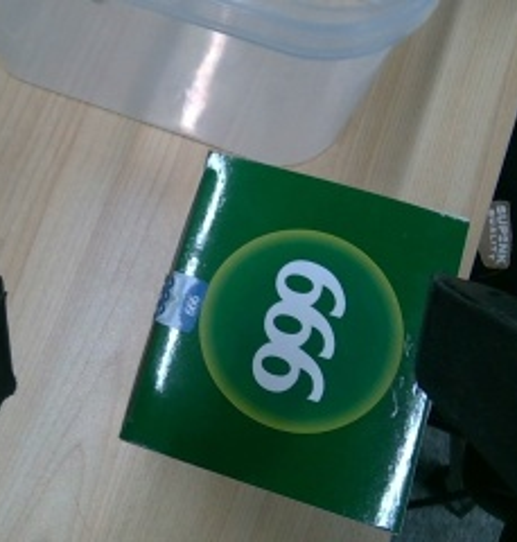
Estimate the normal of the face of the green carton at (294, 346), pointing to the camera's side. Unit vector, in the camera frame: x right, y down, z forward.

[0.11, -0.17, -0.98]

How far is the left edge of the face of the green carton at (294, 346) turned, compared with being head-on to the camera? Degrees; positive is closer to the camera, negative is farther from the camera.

11

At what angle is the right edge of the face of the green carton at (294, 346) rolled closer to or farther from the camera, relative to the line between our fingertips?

4 deg closer

